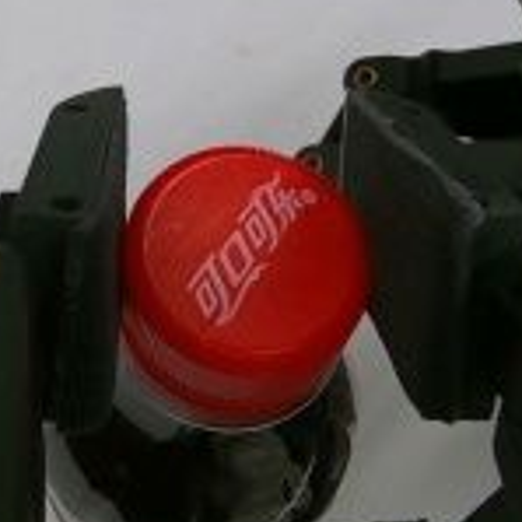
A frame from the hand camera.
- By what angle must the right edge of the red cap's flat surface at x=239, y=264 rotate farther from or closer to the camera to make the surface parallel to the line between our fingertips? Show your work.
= Normal (right, down, forward): x=0.19, y=-0.36, z=-0.91
Line between the fingertips: x=0.99, y=-0.01, z=0.10
Result: Turn it 6° closer to the camera
